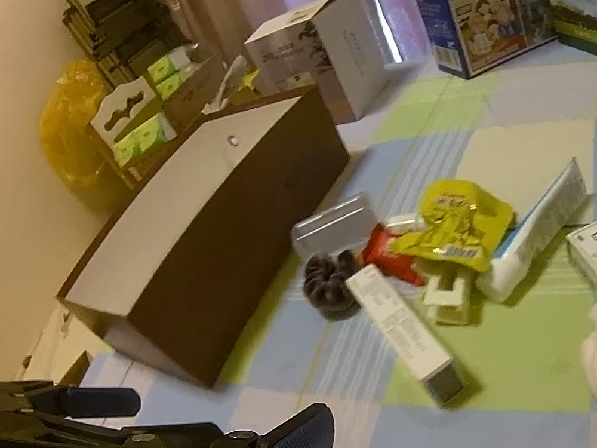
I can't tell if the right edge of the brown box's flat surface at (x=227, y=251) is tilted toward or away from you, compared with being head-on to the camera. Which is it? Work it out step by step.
Normal (right, down, forward): [0.74, 0.01, -0.68]
Result: away

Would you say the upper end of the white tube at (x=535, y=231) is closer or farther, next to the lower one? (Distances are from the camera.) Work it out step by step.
Ends: upper (x=587, y=168); lower (x=483, y=295)
Axis, lower to upper (right, down, forward): [0.71, -0.67, 0.21]
Result: farther

